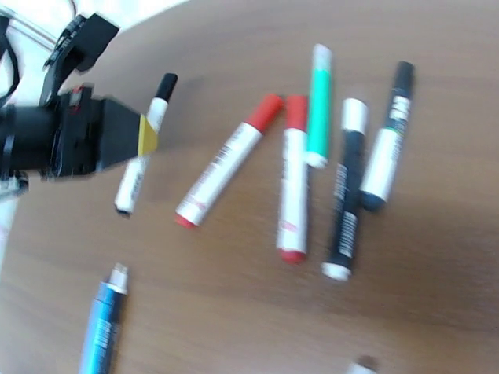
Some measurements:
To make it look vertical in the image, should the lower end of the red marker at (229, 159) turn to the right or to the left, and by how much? Turn it right by 36 degrees
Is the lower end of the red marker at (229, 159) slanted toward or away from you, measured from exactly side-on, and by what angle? Toward by 5 degrees
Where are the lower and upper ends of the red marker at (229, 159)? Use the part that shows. (182, 226) and (278, 96)
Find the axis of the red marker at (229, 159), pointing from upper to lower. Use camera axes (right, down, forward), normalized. [-0.58, 0.81, -0.05]
